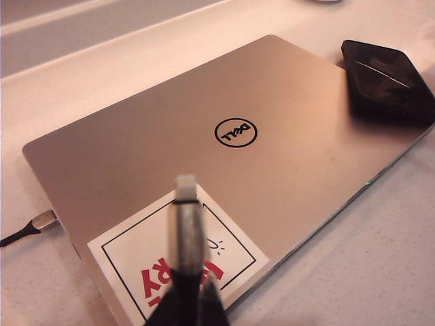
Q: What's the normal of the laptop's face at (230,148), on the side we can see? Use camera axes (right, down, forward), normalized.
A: x=-0.03, y=-0.65, z=-0.76
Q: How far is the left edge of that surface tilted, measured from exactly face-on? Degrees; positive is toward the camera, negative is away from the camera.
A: 0
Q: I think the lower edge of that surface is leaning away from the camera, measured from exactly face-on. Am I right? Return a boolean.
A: false
